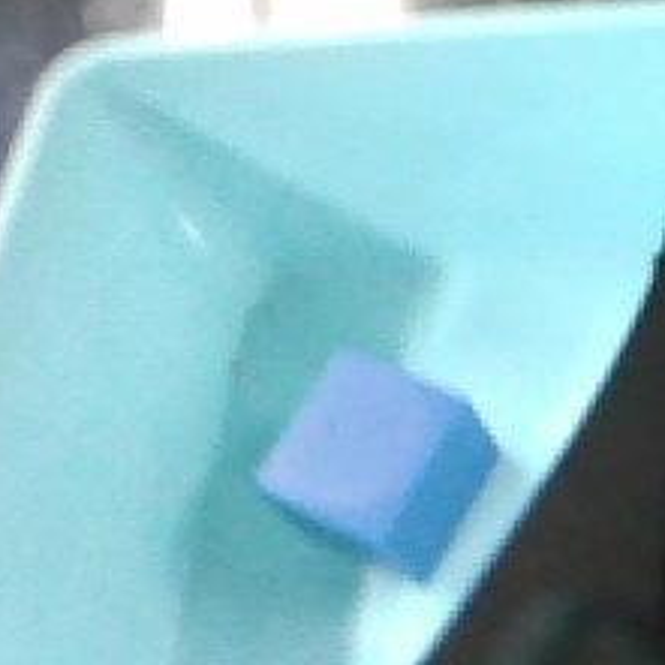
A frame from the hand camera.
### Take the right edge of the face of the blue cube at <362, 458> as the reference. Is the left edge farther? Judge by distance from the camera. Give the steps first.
Normal (right, down, forward): [-0.29, -0.40, -0.87]
Result: Yes.

